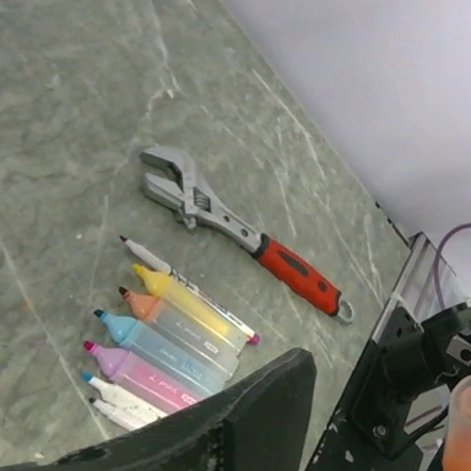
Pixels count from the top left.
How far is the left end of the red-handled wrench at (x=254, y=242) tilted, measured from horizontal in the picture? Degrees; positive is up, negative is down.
36
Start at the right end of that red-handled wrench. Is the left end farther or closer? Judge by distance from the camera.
Closer.
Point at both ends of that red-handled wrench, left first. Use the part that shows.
(x=137, y=158) and (x=355, y=316)
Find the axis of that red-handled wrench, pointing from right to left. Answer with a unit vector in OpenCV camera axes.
[-0.77, -0.57, -0.29]
